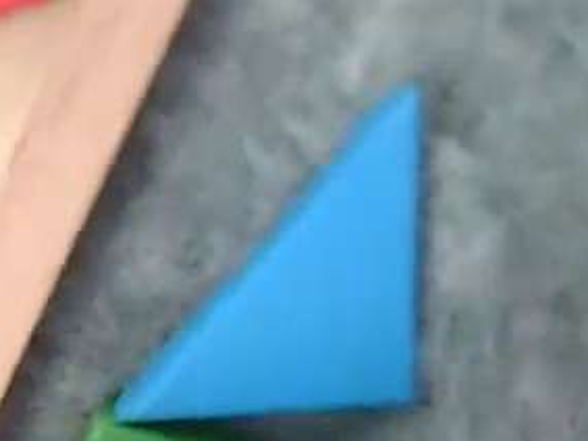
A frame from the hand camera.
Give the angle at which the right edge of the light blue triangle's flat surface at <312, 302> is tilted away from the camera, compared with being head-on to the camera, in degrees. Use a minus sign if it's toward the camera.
7
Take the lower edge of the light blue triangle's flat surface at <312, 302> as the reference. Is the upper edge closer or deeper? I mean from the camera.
closer
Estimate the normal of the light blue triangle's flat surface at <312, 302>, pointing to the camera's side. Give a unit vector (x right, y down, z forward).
[0.10, 0.18, -0.98]
